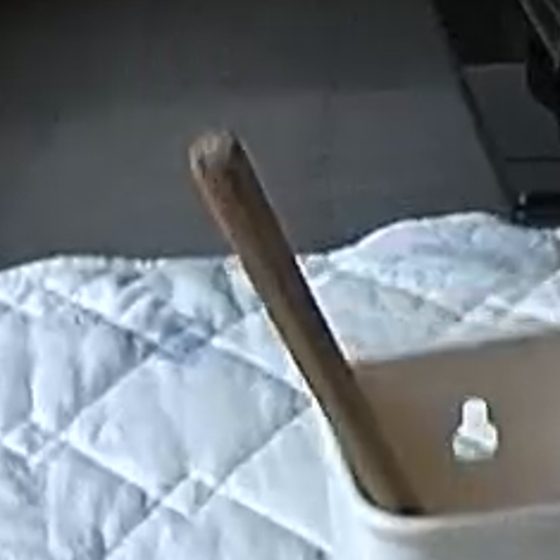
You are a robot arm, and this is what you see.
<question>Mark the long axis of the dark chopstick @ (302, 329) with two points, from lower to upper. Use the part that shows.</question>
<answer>(406, 520) and (204, 135)</answer>
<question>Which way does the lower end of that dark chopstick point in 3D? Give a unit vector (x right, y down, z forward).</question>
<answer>(0.32, 0.60, 0.74)</answer>
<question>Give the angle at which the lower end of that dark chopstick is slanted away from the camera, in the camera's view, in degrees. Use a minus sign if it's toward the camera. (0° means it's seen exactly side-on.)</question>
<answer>51</answer>
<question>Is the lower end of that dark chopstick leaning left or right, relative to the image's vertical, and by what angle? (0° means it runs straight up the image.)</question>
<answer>28 degrees right.</answer>
